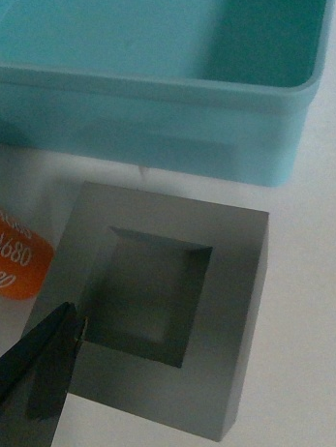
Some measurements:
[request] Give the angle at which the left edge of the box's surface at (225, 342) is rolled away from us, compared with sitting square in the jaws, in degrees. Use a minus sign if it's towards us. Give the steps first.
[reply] Normal (right, down, forward): [-0.23, -0.40, -0.89]
Line between the fingertips: [1.00, 0.02, -0.04]
Result: 12
